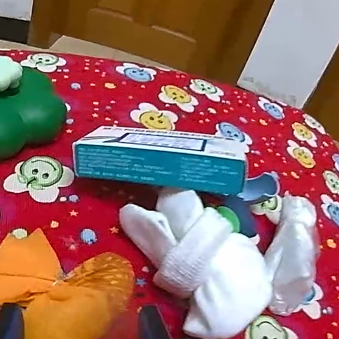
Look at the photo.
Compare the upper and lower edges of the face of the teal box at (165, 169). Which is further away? Lower.
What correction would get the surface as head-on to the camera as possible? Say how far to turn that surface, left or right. Turn it right by 7°.
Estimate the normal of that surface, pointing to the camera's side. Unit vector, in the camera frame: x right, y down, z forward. (-0.11, 0.24, -0.96)
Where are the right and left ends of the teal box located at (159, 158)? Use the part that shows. (246, 167) and (72, 152)
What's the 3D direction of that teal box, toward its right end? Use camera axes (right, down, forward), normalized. (0.99, 0.09, -0.10)
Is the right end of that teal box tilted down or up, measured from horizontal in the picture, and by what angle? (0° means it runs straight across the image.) Down by 5°.
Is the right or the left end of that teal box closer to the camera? Right.
